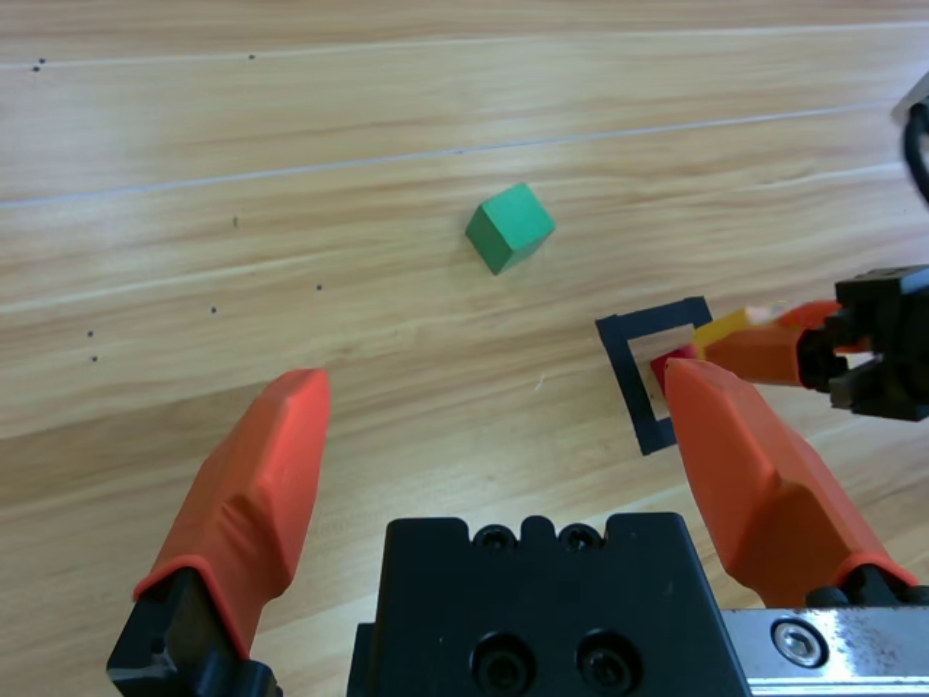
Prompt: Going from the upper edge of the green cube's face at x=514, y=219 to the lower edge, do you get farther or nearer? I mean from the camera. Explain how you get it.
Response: Normal (right, down, forward): (0.23, -0.26, -0.94)
Result: Nearer.

